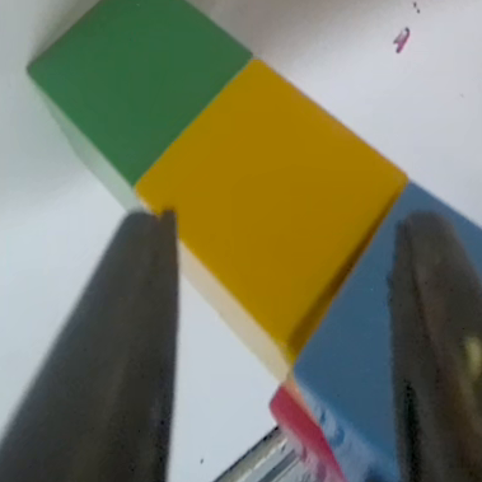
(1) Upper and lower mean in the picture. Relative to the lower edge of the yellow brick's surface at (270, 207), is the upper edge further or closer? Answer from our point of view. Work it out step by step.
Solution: Normal (right, down, forward): (-0.29, -0.28, -0.91)
Result: further
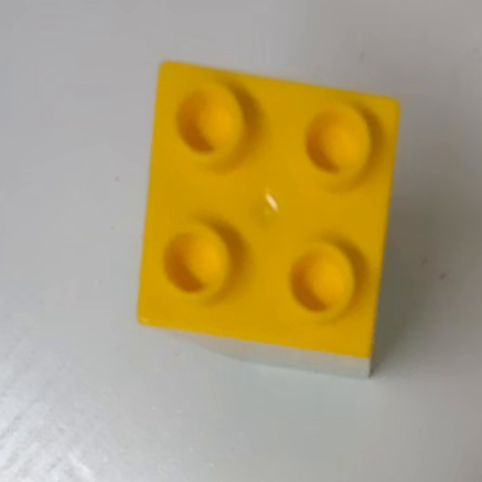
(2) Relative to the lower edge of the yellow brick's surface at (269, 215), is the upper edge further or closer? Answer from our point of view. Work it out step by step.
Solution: Normal (right, down, forward): (-0.16, -0.22, -0.96)
Result: further
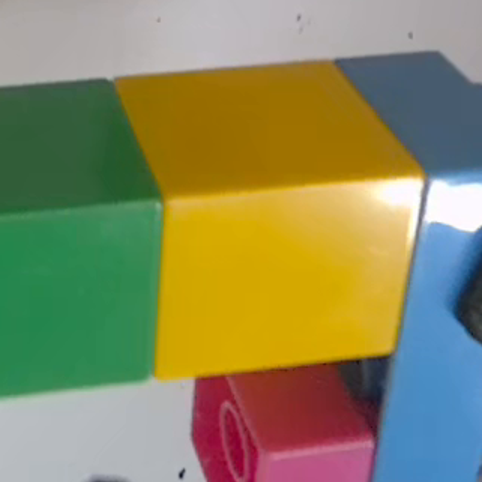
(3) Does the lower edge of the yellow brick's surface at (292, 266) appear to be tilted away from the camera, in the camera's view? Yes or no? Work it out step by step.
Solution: Normal (right, down, forward): (0.39, 0.57, -0.72)
Result: yes
